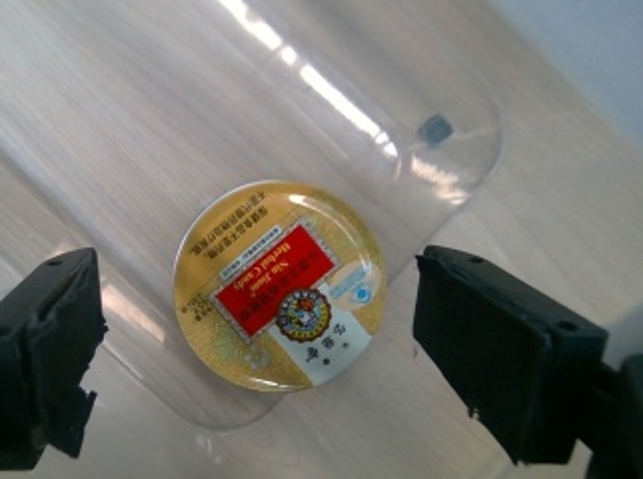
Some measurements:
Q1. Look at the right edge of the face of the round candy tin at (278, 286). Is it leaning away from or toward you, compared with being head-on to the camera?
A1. Away.

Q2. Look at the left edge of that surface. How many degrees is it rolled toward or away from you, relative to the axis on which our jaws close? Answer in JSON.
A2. {"direction": "toward", "degrees": 1}

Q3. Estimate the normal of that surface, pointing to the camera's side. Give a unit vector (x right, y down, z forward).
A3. (0.24, 0.04, -0.97)

